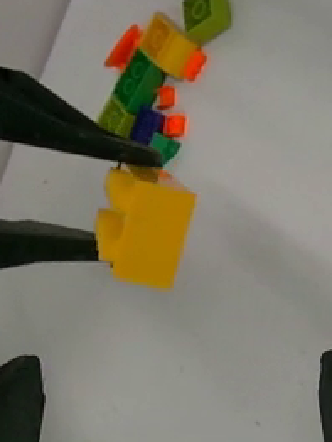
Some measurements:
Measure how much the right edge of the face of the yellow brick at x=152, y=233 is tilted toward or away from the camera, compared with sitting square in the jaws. 15° away from the camera
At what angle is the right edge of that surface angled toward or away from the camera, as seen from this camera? 10° away from the camera
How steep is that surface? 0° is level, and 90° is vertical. 63°
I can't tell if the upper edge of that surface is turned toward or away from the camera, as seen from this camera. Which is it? toward the camera
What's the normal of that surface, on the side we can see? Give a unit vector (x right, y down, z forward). (0.20, 0.14, -0.97)
